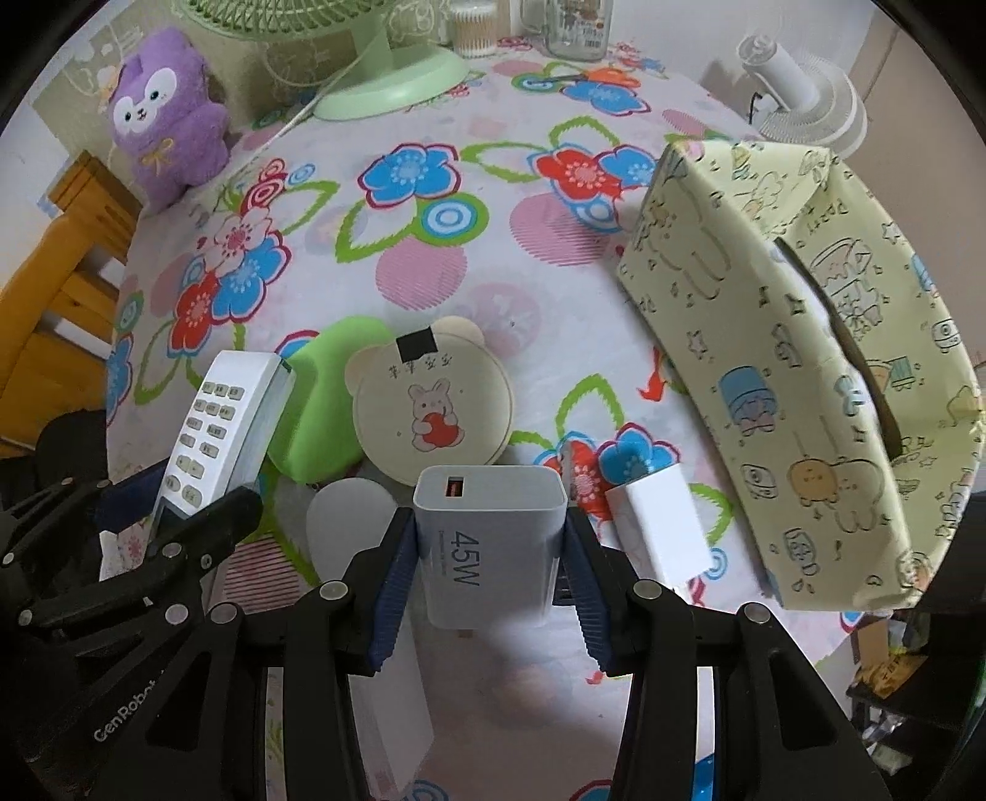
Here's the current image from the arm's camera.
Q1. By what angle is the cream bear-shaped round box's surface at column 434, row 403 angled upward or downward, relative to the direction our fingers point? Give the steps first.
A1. Normal (right, down, forward): [0.10, -0.26, -0.96]
Fingers: [-0.01, -0.20, 0.98]
Result: Upward by 27°

